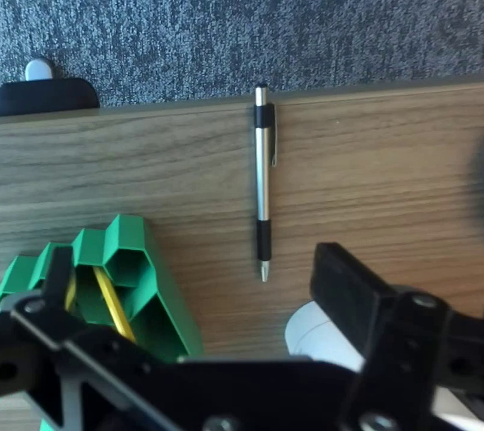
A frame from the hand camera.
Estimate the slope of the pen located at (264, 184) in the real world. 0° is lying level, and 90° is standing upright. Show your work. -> Ends: upper (265, 83); lower (262, 281)
Axis, lower to upper (right, down, forward): (-0.01, -0.90, -0.44)
Up: (0.21, 0.44, -0.87)
Result: 1 degree
